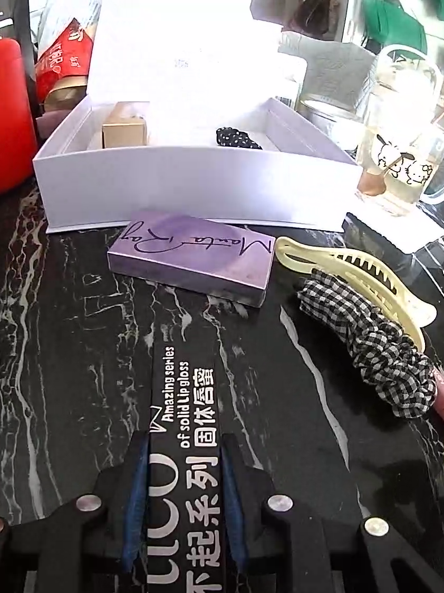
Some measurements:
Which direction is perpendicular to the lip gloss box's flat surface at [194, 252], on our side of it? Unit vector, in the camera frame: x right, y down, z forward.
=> (0.12, -0.67, -0.74)
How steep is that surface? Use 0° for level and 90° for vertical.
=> 1 degree
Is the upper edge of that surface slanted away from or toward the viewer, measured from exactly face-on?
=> Away
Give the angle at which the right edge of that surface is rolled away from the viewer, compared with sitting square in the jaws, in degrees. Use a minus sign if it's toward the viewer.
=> 0
